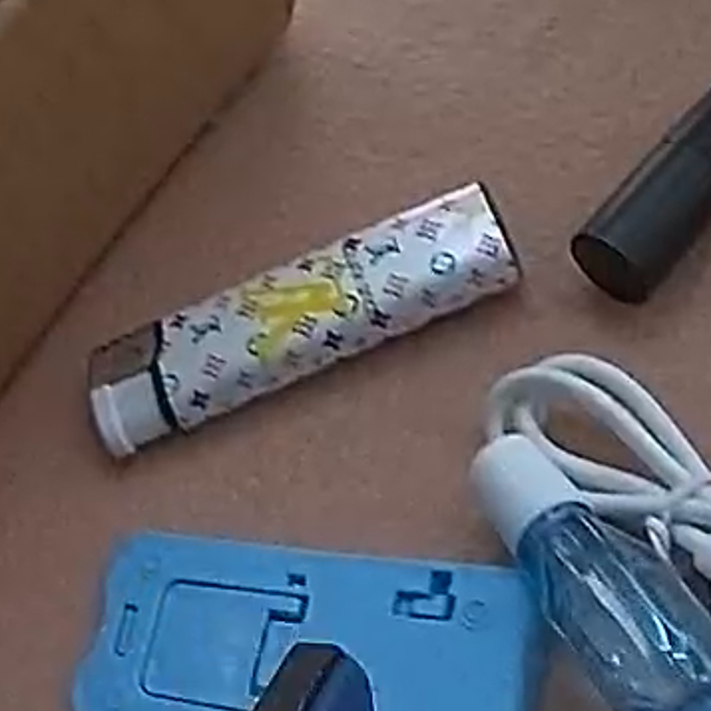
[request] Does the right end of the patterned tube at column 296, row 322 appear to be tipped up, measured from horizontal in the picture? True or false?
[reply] true
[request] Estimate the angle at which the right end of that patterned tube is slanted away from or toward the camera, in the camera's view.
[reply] 8 degrees toward the camera
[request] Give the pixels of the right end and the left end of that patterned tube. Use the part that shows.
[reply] column 506, row 232 and column 90, row 416
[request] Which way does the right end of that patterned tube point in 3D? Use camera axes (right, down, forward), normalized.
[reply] x=0.91, y=-0.39, z=-0.10
